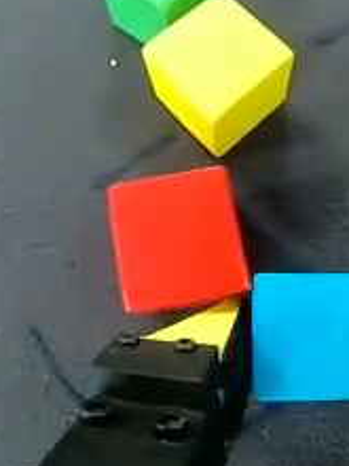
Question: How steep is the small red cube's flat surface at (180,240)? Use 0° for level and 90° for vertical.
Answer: 4°

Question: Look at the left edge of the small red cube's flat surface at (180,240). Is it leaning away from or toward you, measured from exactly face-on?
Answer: Away from me

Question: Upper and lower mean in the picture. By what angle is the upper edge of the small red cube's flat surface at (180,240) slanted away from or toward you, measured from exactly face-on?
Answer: 6° away from me

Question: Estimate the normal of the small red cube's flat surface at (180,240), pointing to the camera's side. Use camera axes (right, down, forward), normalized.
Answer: x=-0.20, y=-0.12, z=-0.97

